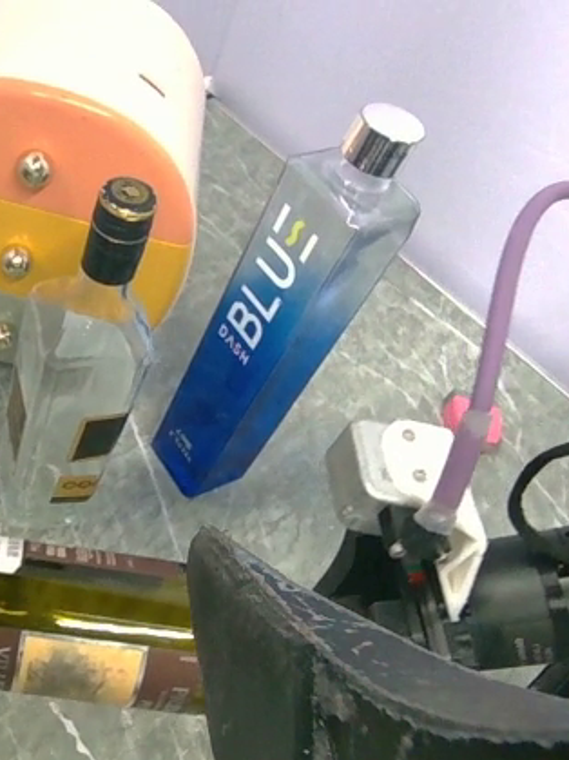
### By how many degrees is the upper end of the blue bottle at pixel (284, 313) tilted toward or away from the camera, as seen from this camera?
42 degrees toward

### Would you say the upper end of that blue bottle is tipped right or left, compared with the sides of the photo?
right

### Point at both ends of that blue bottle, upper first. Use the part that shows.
(400, 108) and (182, 492)

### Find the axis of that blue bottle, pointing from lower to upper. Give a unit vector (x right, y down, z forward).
x=0.38, y=-0.63, z=-0.68

